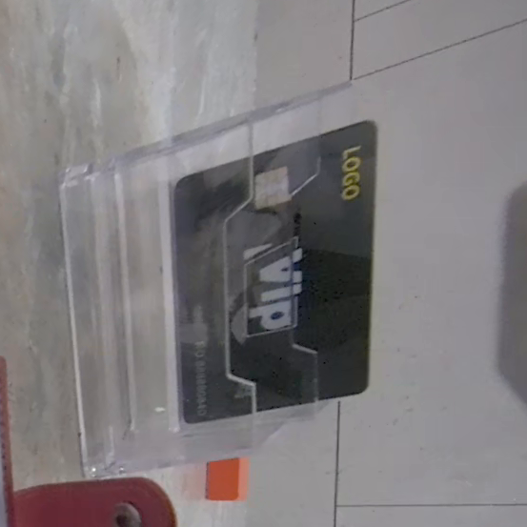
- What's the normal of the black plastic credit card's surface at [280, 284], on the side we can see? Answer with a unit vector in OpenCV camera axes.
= x=0.38, y=-0.04, z=-0.92
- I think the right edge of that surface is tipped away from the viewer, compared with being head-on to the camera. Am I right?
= Yes.
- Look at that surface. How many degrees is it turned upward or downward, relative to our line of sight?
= 1° up.
